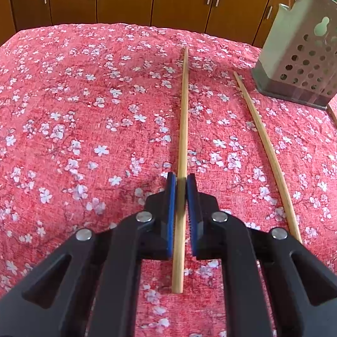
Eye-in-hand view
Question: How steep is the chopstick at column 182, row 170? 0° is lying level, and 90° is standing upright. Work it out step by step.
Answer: Ends: upper column 186, row 45; lower column 177, row 293
Axis, lower to upper (right, down, forward): [0.07, -0.88, 0.47]
Up: [0.12, -0.46, -0.88]
Result: 0°

